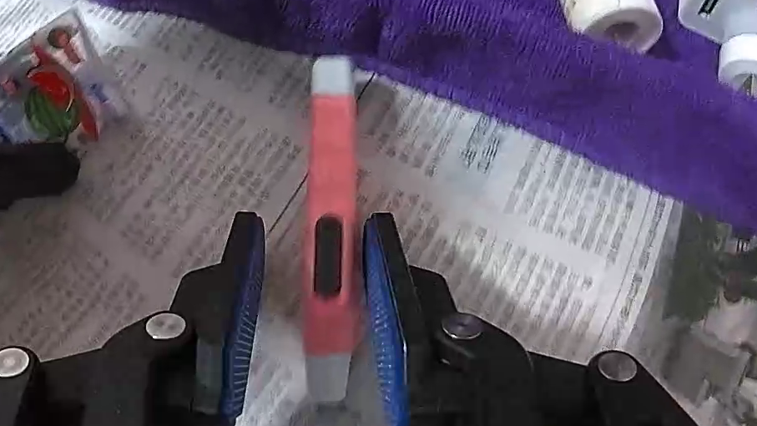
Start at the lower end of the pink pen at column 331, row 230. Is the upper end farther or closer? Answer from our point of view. farther
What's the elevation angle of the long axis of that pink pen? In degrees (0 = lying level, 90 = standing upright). 2 degrees
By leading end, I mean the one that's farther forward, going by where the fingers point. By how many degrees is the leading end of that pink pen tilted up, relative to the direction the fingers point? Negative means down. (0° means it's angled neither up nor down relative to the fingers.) 48
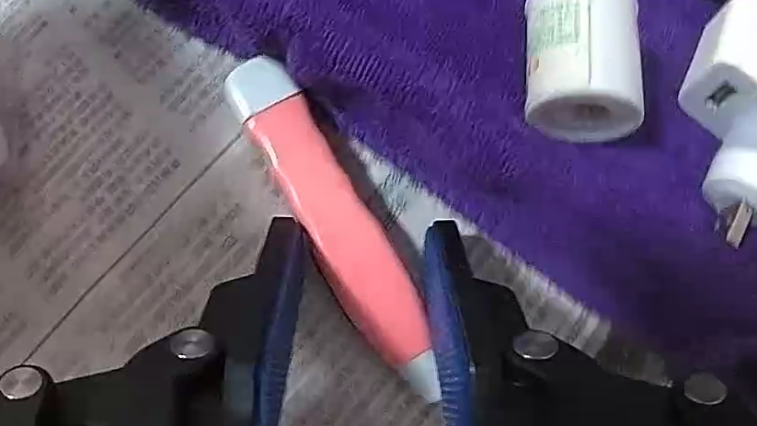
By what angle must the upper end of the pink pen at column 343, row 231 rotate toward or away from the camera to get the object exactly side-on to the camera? turn it toward the camera by 6 degrees
